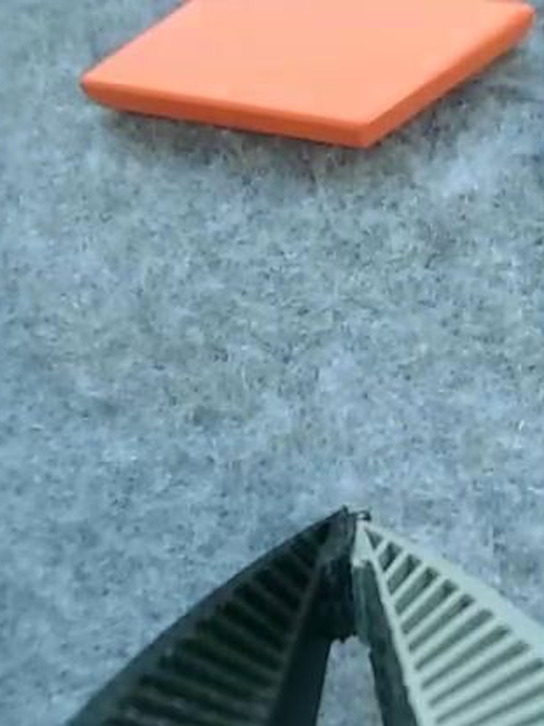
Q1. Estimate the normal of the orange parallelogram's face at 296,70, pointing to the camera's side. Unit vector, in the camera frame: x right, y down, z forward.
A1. (-0.23, -0.12, -0.97)

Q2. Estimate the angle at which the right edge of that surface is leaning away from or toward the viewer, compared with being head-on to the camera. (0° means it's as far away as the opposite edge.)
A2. 12 deg toward

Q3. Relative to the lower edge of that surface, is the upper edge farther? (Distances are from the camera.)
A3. Yes

